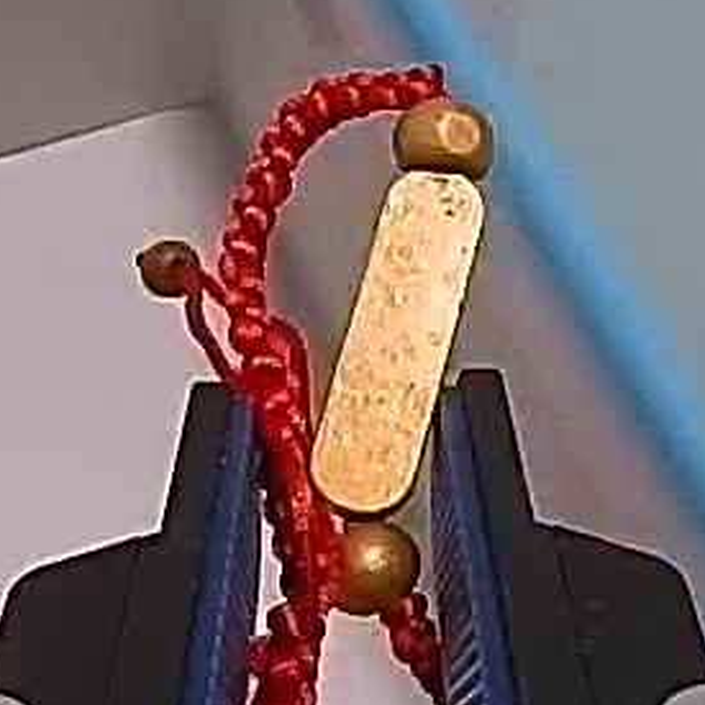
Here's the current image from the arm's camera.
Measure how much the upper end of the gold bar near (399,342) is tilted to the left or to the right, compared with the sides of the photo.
16 degrees to the right
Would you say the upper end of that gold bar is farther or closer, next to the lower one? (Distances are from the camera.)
farther
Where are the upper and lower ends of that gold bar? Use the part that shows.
(449,171) and (349,513)
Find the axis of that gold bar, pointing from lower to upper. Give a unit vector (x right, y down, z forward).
(0.27, -0.90, 0.35)
